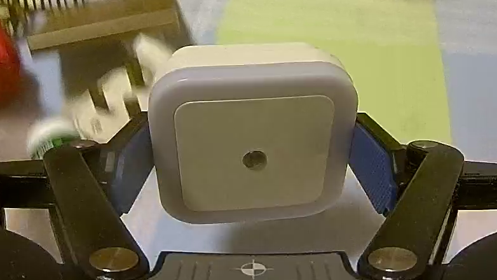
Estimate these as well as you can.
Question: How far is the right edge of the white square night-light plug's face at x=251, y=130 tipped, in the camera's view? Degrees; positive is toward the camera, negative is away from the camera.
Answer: -8

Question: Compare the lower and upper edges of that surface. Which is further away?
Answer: lower

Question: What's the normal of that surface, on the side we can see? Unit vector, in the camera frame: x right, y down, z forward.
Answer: [0.10, 0.57, -0.82]

